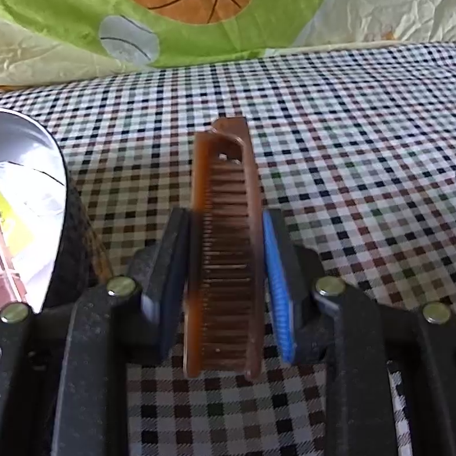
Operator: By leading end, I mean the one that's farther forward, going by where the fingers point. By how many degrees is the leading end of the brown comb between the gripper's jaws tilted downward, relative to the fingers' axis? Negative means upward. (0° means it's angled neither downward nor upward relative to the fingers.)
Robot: -41
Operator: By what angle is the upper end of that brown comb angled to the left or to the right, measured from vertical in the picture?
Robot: left by 1 deg
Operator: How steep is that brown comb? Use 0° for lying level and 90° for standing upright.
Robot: 22 deg
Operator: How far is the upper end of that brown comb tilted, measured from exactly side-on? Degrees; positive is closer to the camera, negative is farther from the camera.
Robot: -16
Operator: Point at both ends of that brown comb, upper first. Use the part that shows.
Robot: (225, 115) and (229, 380)
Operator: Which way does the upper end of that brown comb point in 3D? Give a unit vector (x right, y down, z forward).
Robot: [-0.01, -0.95, 0.30]
